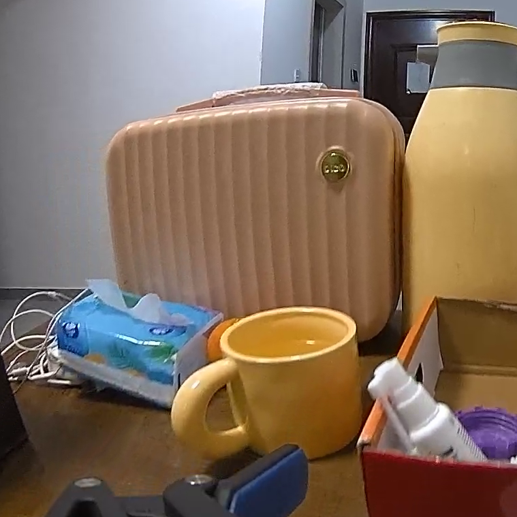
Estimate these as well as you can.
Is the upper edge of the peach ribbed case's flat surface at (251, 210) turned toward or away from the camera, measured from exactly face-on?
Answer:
Toward the camera.
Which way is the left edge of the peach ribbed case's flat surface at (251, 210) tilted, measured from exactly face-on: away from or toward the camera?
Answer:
Away from the camera.
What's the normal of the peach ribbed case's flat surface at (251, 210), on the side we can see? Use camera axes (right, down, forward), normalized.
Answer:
x=-0.36, y=0.24, z=-0.90
